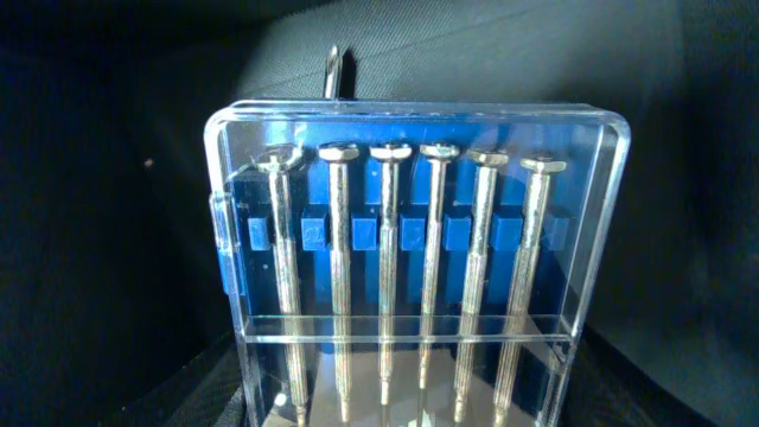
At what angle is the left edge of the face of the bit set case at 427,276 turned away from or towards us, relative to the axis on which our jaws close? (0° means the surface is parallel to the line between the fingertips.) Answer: 2 degrees towards
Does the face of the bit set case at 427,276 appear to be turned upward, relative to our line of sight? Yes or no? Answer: no
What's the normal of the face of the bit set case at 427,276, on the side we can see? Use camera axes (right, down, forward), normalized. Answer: (0.03, 0.28, -0.96)
